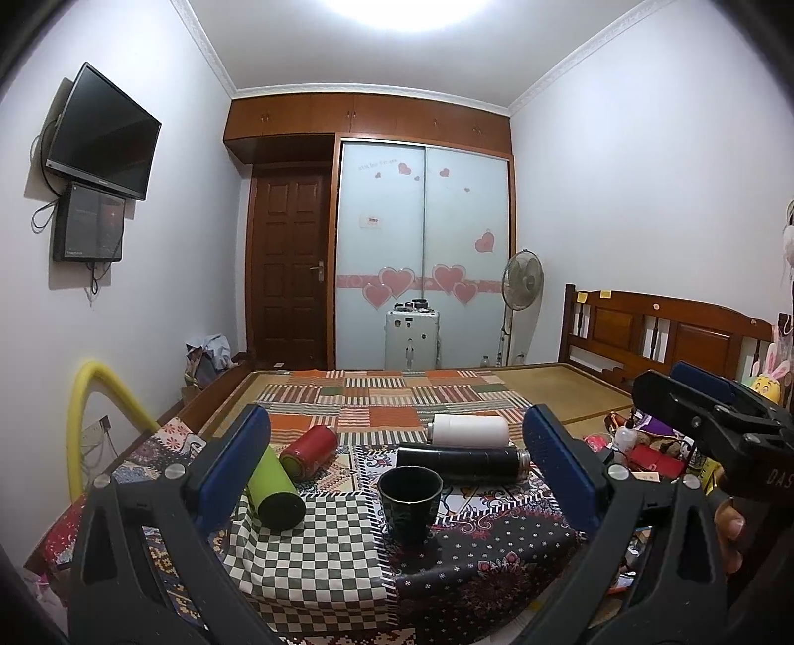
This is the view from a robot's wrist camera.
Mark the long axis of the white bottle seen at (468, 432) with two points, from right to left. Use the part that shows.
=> (509, 430) and (427, 432)
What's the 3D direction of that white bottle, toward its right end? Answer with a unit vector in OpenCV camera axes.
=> x=1.00, y=0.00, z=-0.10
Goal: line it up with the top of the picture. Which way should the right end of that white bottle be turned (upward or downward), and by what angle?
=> turn it 1° downward
